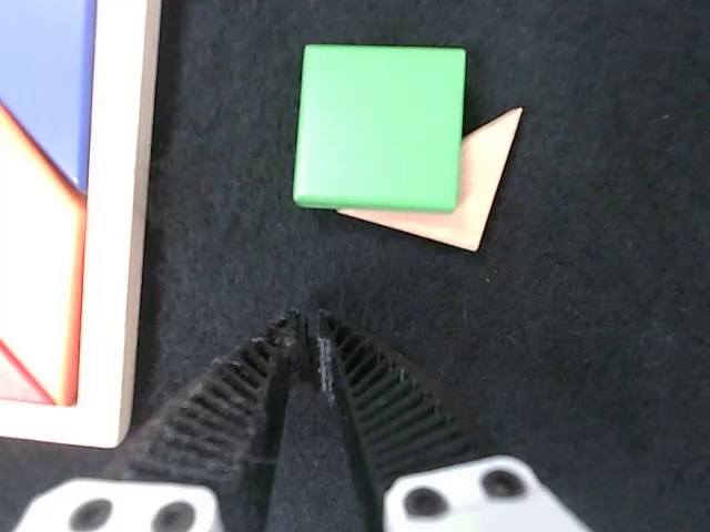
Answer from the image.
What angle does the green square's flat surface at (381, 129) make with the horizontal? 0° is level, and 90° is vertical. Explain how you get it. Normal (right, down, forward): (-0.04, -0.01, -1.00)
Up: (0.07, 0.19, -0.98)
Result: 13°
